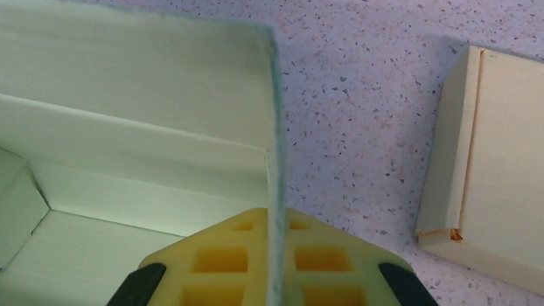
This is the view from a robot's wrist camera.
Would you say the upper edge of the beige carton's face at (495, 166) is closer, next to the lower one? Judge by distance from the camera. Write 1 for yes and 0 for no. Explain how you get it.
Normal (right, down, forward): [-0.08, -0.31, -0.95]
Result: 0

